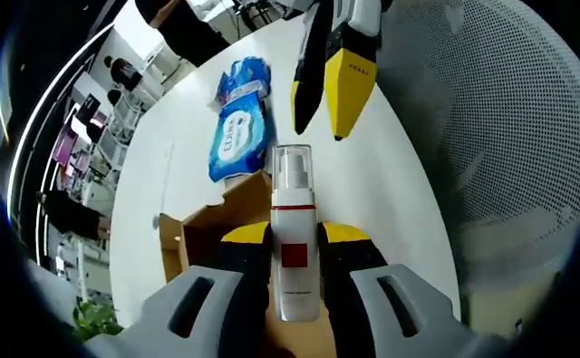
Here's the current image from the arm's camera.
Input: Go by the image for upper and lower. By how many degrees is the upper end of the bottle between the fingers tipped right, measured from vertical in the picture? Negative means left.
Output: -2
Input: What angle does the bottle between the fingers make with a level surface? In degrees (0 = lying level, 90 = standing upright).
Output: 6 deg
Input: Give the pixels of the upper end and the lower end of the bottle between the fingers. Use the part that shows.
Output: (292, 145) and (297, 321)
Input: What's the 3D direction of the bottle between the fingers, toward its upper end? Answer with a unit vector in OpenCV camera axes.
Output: x=-0.02, y=-0.97, z=0.26
